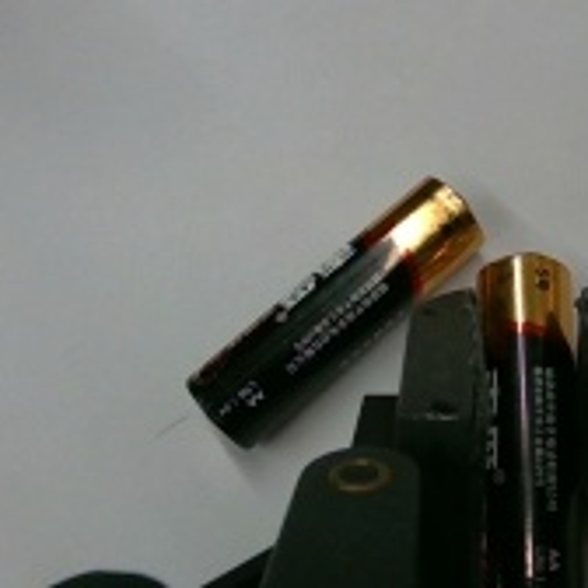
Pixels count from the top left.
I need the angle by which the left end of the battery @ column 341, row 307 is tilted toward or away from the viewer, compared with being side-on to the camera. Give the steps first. Ends: left column 214, row 419; right column 463, row 200
Axis, right to left (right, down, forward): (-0.75, 0.66, -0.09)
Result: Toward by 8°.
